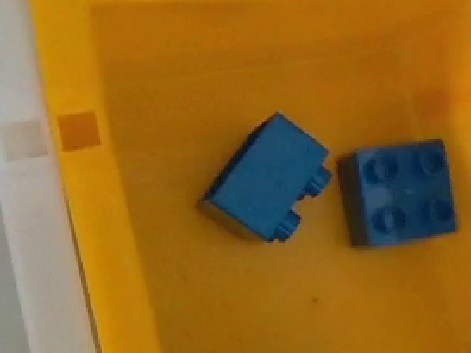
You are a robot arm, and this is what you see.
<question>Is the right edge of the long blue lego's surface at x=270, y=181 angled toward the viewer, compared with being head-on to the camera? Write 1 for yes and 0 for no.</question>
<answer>0</answer>
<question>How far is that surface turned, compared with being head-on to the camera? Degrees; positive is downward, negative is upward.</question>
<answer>-5</answer>
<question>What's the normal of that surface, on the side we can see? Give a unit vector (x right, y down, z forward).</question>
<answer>(0.16, -0.09, -0.98)</answer>
